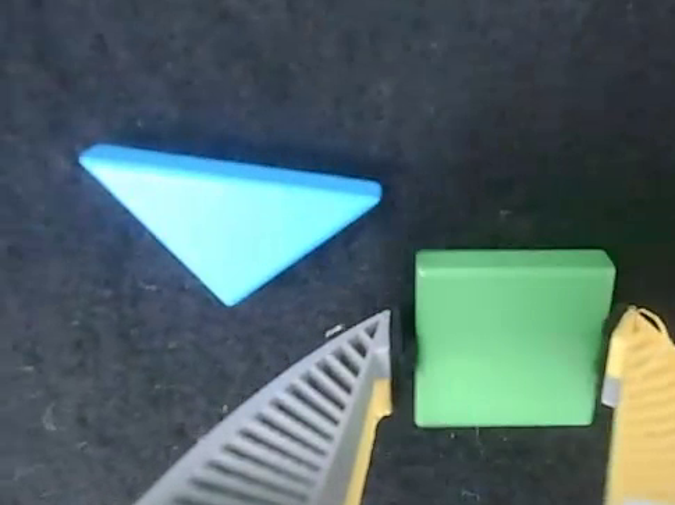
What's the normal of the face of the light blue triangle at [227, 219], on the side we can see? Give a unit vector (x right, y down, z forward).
(-0.11, 0.43, -0.90)

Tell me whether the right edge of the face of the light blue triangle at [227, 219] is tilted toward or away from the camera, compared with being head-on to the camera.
toward

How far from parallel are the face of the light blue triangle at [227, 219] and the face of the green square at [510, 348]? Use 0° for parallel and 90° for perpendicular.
3°

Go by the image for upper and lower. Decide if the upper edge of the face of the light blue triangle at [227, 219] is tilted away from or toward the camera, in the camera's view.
toward

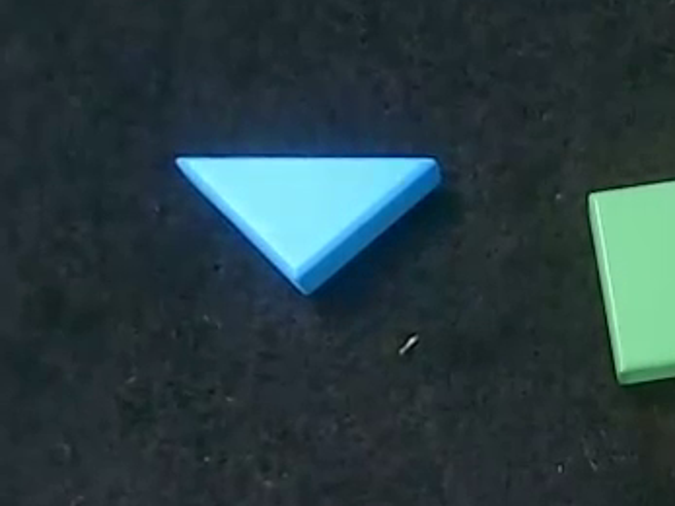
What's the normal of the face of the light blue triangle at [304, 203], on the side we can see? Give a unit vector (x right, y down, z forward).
(-0.25, -0.45, -0.85)

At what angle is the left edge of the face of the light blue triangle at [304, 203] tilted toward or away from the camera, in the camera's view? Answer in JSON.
{"direction": "away", "degrees": 19}

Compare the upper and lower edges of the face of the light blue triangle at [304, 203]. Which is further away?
upper

